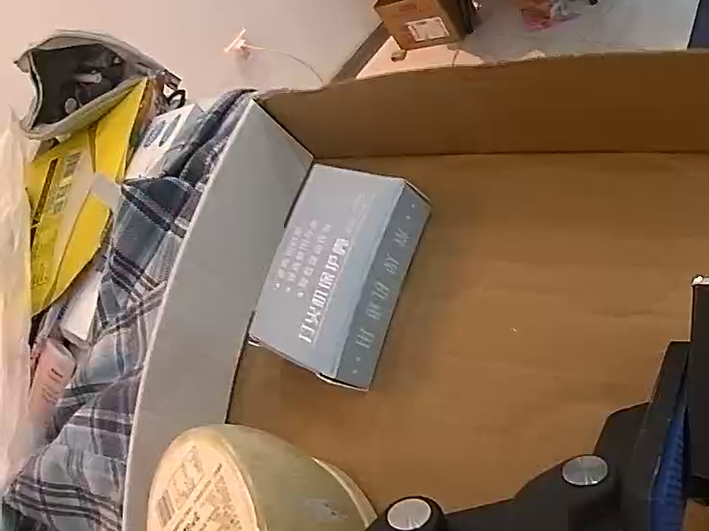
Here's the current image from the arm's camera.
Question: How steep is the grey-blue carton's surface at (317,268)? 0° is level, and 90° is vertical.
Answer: 7°

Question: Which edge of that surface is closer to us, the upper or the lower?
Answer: lower

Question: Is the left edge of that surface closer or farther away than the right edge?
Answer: farther away

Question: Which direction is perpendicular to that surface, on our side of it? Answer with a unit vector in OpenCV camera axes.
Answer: (-0.63, -0.39, -0.67)

